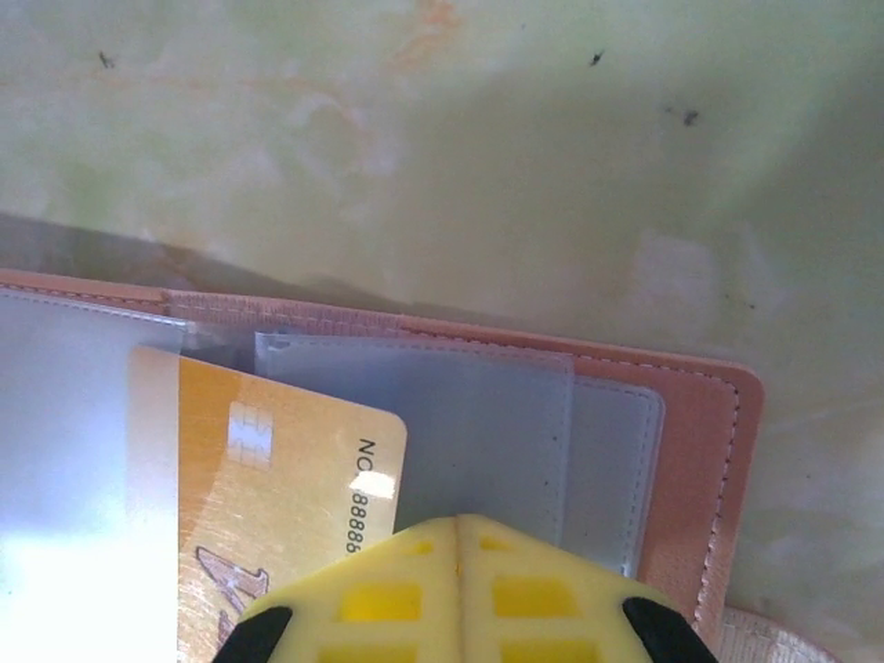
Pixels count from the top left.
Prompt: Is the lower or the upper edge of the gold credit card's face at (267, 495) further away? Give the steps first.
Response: Normal (right, down, forward): x=-0.27, y=0.16, z=-0.95
Result: the lower edge

